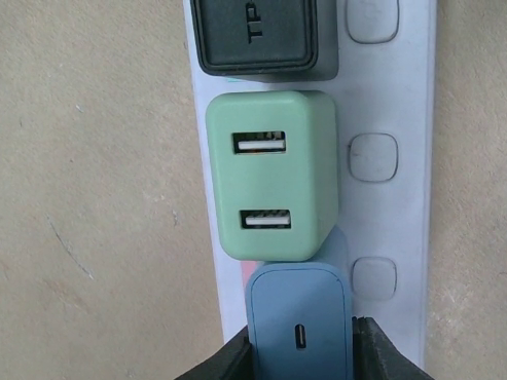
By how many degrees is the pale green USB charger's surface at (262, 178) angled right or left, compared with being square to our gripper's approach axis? 4° left
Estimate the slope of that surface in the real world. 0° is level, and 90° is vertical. 5°
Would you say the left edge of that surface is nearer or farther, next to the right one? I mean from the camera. farther
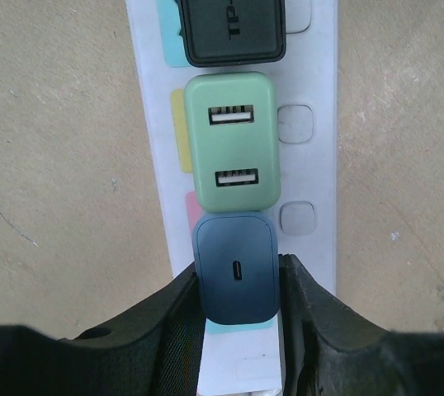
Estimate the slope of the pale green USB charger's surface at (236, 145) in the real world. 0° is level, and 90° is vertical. 2°
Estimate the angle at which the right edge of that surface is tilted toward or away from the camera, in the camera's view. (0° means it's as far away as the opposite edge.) 2° toward
